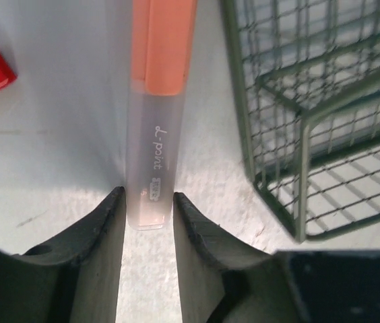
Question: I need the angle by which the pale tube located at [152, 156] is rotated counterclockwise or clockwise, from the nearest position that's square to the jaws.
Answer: 3° clockwise

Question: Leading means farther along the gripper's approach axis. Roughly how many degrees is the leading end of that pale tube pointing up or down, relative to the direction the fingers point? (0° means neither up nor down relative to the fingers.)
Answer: 75° up

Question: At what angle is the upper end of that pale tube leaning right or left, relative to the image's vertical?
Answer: 4° right

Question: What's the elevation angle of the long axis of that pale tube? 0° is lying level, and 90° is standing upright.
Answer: 5°

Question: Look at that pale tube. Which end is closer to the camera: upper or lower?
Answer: upper

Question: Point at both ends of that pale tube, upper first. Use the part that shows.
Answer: [156, 83] and [147, 229]

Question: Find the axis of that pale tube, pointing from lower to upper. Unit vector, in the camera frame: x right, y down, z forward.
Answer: (0.13, -0.82, -0.56)

